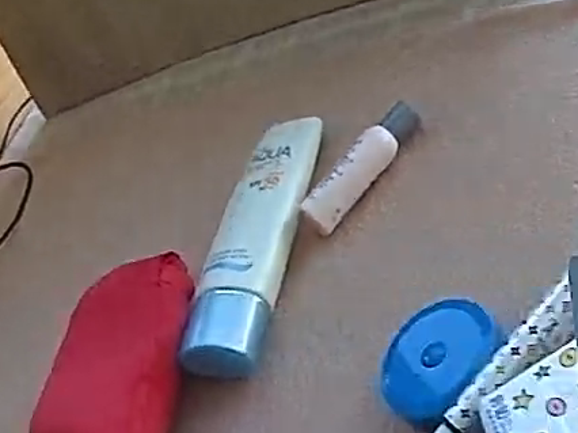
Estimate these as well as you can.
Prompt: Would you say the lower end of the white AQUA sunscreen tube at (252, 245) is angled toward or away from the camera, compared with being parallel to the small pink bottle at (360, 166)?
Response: Toward.

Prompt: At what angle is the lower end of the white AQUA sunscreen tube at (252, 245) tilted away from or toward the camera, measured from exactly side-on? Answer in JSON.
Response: {"direction": "toward", "degrees": 34}

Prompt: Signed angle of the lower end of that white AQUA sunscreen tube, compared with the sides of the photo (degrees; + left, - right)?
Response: 18

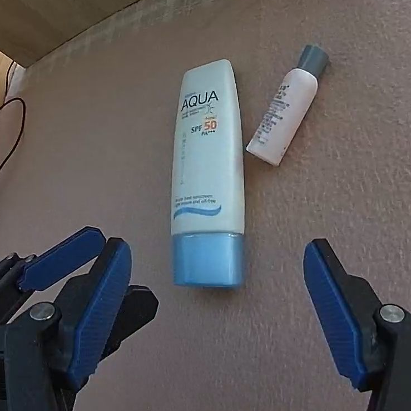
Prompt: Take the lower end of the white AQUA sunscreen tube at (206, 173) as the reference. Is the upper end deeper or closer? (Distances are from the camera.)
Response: Deeper.

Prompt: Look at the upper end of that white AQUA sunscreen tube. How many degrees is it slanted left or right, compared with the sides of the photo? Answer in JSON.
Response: {"direction": "none", "degrees": 0}

